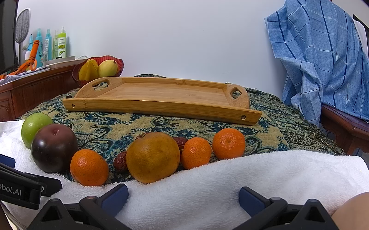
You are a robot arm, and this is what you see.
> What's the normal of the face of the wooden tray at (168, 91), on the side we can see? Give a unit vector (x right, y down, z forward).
[0.07, -0.93, -0.35]
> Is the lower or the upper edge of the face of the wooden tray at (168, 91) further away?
Upper.
